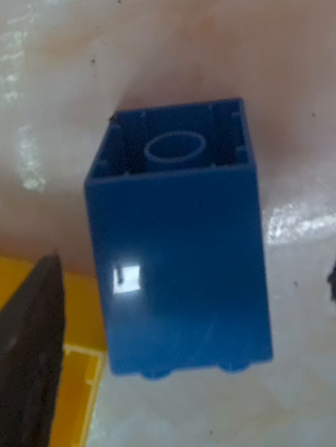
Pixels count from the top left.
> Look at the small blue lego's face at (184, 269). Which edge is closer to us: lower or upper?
Upper.
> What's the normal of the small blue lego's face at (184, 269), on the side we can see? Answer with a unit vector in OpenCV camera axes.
(-0.07, 0.52, -0.85)
